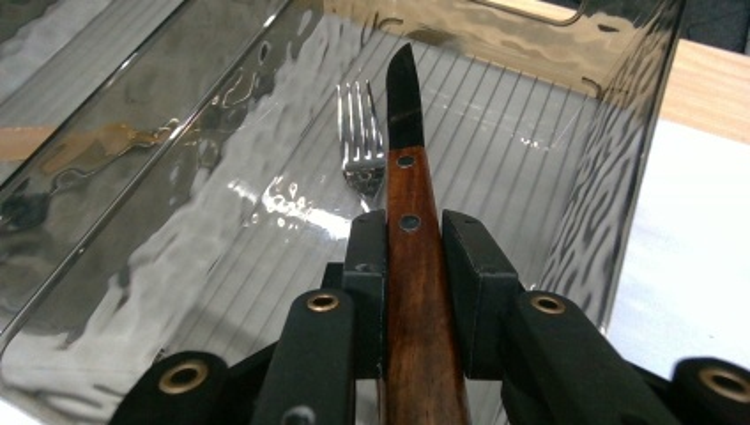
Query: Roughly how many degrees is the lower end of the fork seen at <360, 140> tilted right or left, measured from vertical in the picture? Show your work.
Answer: Ends: lower <368, 196>; upper <351, 82>
Result: right by 8°
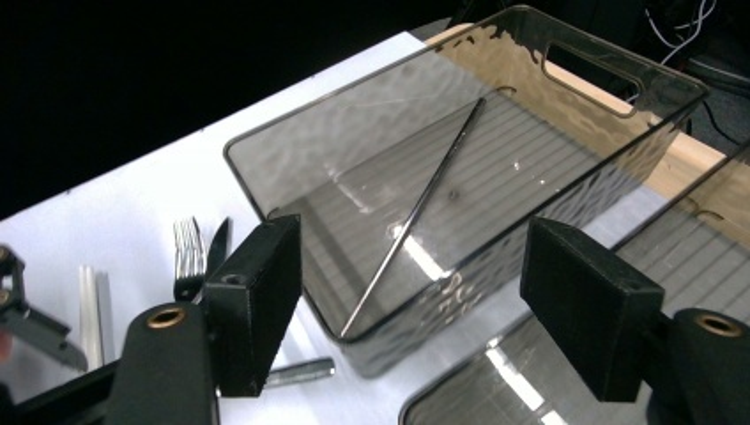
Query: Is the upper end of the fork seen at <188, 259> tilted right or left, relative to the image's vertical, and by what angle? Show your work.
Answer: Ends: upper <188, 218>; lower <189, 300>
Result: 0°
